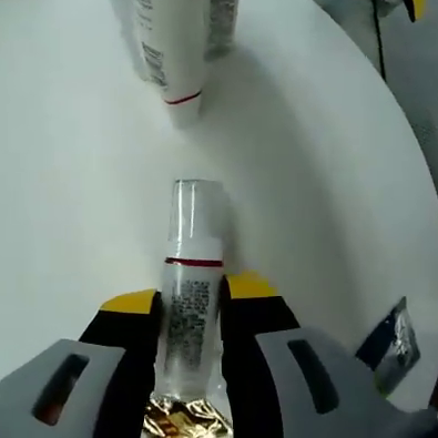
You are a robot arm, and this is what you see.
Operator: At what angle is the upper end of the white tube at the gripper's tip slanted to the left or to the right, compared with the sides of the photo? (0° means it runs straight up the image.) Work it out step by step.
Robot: Ends: upper <199, 180>; lower <180, 399>
Result: 5 degrees to the right
